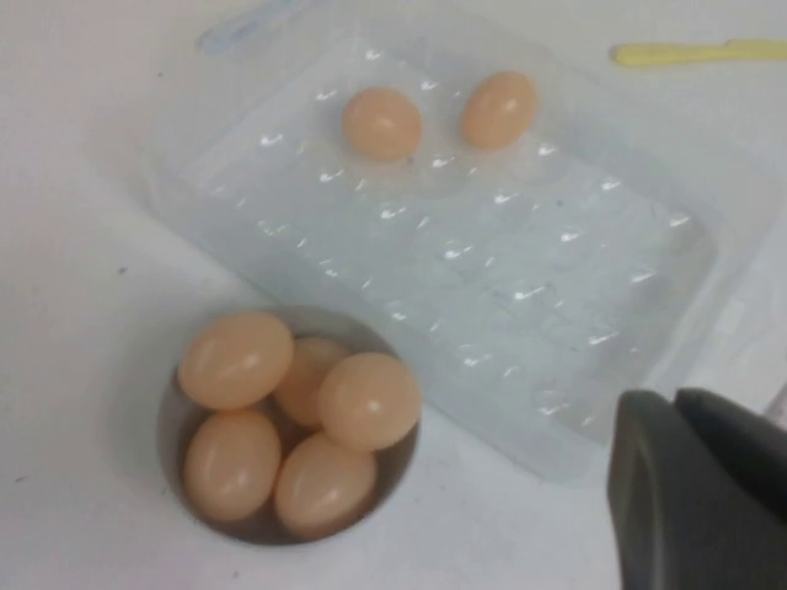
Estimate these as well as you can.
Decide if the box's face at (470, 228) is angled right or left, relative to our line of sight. Right.
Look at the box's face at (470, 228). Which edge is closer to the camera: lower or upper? The lower edge.
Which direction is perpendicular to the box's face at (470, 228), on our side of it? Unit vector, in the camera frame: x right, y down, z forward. (0.09, -0.54, -0.83)
